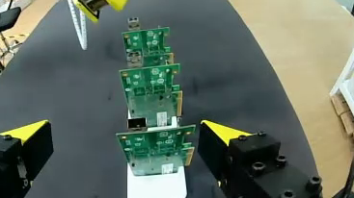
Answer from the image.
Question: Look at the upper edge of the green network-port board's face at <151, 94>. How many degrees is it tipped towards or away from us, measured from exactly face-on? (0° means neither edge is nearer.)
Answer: 49 degrees towards us

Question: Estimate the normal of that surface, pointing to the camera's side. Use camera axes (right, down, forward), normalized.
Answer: [0.14, 0.77, -0.63]

